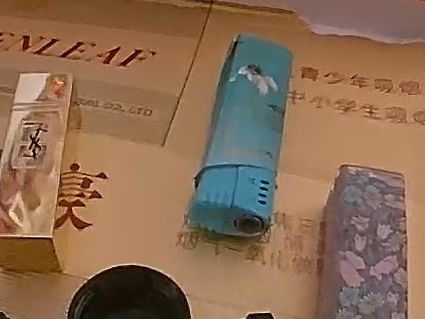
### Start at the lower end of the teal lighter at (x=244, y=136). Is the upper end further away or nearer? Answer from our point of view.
further away

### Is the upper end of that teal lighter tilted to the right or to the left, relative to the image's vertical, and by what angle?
to the right by 8 deg

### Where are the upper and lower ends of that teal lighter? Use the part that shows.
(x=257, y=36) and (x=230, y=236)

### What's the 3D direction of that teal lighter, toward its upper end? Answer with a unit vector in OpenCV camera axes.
x=0.13, y=-0.71, z=0.69

